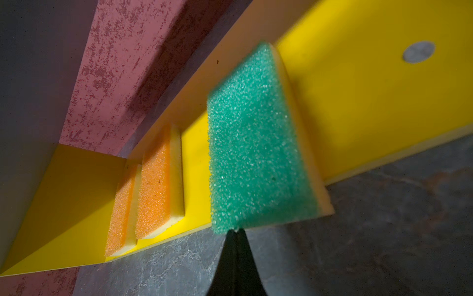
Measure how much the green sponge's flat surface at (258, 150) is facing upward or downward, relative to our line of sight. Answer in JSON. {"direction": "up", "degrees": 16}
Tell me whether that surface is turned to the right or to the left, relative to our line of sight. left
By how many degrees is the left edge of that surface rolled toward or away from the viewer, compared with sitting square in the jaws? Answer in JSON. {"direction": "away", "degrees": 43}
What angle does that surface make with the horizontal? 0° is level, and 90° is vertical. 2°
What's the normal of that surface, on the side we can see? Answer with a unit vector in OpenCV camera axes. [-0.66, -0.24, -0.71]
